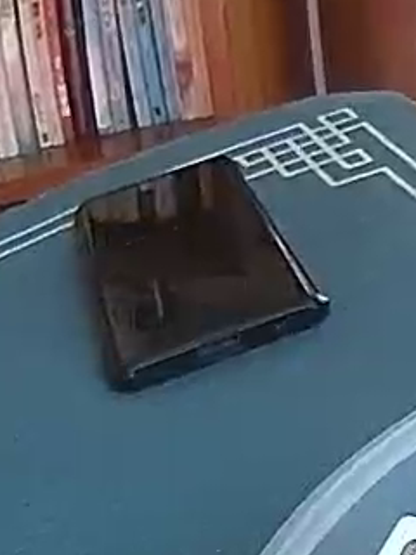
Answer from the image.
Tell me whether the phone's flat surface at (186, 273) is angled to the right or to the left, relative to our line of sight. left
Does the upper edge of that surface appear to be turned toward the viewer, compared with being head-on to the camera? no
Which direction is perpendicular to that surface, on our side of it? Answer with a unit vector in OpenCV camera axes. x=-0.22, y=-0.88, z=-0.43
